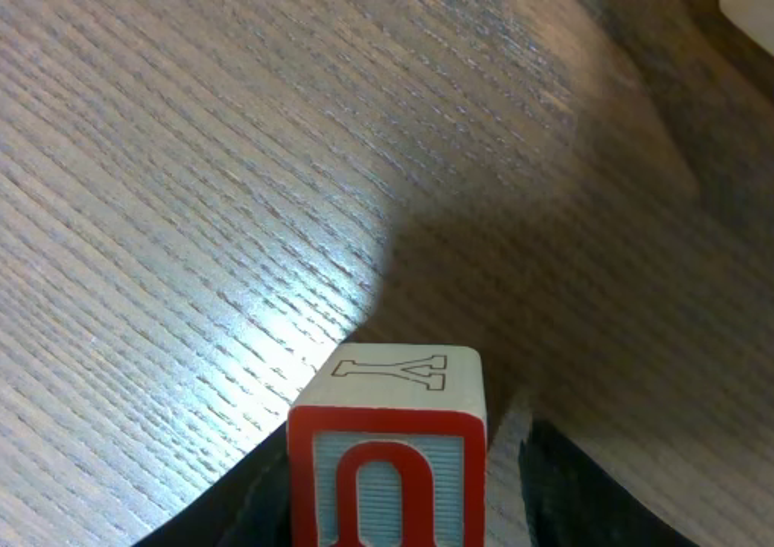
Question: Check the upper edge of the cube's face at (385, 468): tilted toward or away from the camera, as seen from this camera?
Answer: toward the camera

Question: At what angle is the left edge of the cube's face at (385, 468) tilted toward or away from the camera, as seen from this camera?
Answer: 5 degrees away from the camera

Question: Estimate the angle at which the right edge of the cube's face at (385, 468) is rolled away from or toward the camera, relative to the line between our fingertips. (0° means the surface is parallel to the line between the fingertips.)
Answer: 1 degree toward the camera

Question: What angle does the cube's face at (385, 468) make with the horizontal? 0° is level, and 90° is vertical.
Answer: 5 degrees

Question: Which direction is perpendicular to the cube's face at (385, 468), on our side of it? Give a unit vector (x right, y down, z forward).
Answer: x=-0.07, y=0.14, z=-0.99

